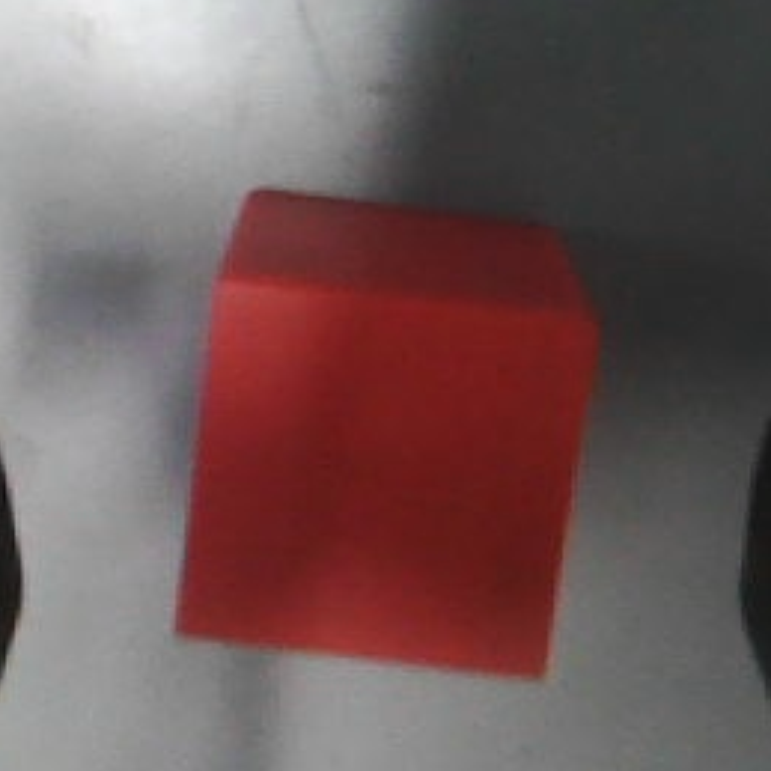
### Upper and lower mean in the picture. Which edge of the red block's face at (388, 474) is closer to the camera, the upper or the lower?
the upper edge

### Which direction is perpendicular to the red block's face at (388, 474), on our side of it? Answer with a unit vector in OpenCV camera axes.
x=-0.03, y=0.34, z=-0.94

